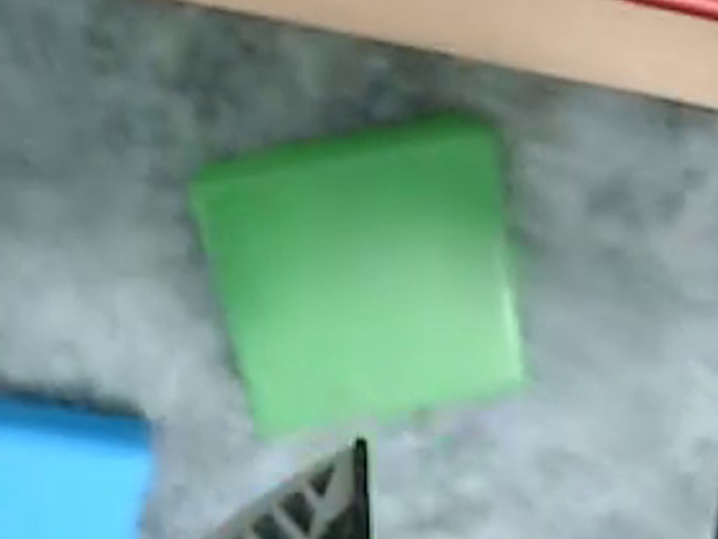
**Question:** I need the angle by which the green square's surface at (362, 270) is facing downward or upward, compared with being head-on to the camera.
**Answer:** Down by 24 degrees.

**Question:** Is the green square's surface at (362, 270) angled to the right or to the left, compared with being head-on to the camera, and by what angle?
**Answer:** Right by 4 degrees.

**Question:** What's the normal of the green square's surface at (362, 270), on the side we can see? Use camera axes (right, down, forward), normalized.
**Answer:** x=0.05, y=0.40, z=-0.92

